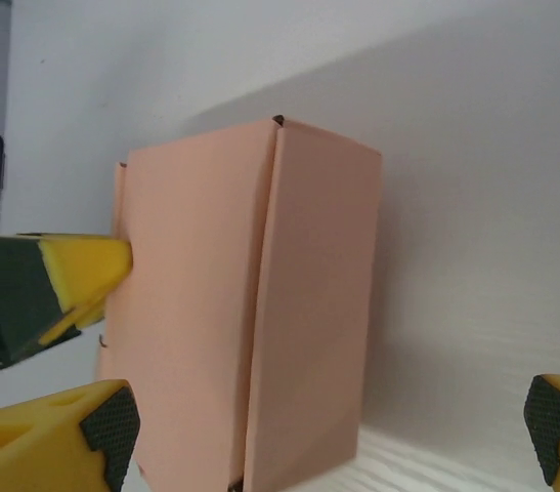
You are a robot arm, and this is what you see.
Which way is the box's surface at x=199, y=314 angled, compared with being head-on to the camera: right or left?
left

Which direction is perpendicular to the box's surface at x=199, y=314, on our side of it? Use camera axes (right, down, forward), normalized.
(-0.78, -0.06, -0.62)

